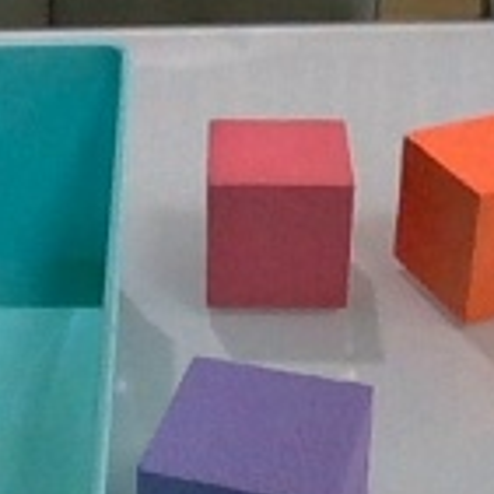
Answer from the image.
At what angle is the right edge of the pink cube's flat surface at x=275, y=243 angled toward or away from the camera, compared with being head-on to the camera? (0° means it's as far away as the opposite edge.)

Away by 2°

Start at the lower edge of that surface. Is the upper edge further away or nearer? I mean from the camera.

Nearer

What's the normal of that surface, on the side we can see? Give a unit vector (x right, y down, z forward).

x=0.01, y=0.52, z=-0.85

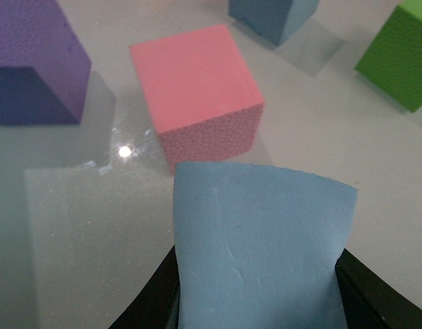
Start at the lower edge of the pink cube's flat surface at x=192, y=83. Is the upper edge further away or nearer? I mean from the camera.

Further away

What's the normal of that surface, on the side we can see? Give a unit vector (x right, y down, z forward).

x=0.00, y=-0.40, z=-0.92

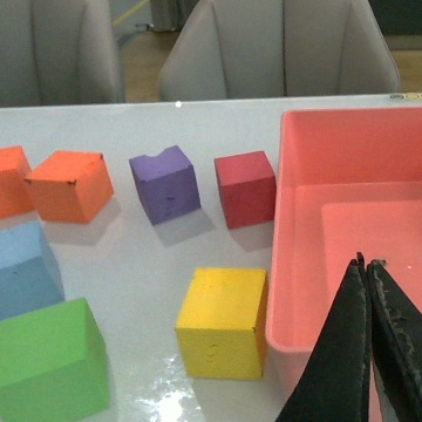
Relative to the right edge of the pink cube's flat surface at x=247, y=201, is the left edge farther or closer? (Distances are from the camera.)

Closer

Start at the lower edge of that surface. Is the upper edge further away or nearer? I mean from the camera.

Nearer

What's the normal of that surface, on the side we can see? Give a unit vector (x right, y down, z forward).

x=0.10, y=0.61, z=-0.79

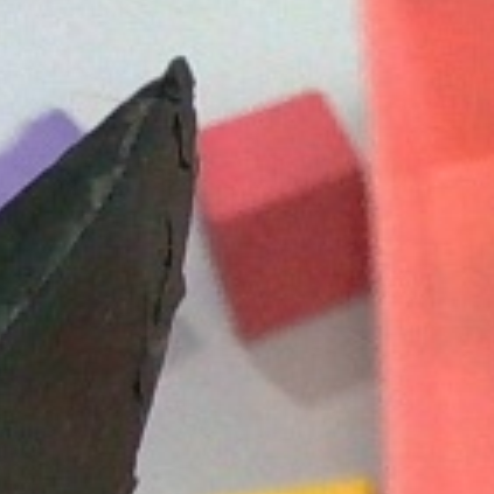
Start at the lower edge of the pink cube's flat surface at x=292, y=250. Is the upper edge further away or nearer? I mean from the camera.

Nearer

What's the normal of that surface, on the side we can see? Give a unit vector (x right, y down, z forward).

x=0.23, y=0.61, z=-0.76

